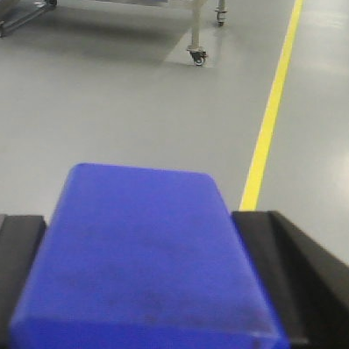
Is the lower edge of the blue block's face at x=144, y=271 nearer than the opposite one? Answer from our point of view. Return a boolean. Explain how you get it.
Normal (right, down, forward): [0.04, -0.89, -0.46]
Result: true
